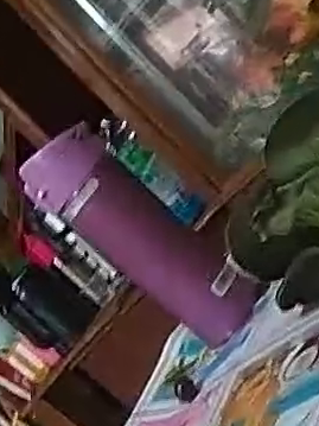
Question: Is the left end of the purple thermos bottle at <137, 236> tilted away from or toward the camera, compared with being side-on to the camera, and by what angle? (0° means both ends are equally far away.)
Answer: 2° toward.

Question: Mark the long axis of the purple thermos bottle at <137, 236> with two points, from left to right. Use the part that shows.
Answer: <40, 142> and <239, 328>

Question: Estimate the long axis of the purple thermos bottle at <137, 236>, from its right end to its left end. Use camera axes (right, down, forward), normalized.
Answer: x=-0.74, y=-0.67, z=-0.04

